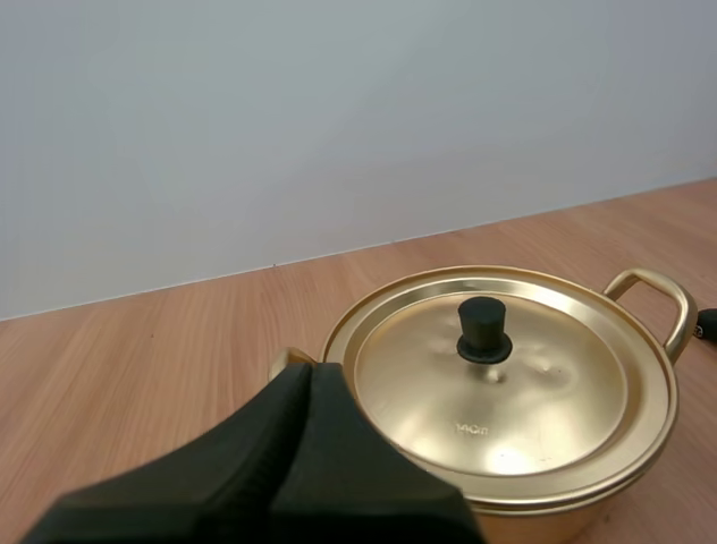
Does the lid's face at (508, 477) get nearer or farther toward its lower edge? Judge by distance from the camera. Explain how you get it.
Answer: Normal (right, down, forward): [-0.13, -0.87, -0.48]
Result: nearer
